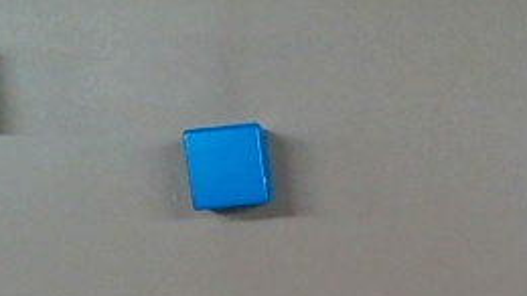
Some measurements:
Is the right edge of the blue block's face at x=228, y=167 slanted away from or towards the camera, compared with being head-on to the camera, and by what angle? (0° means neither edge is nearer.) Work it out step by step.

Normal (right, down, forward): (-0.11, -0.01, -0.99)
Result: 9° towards

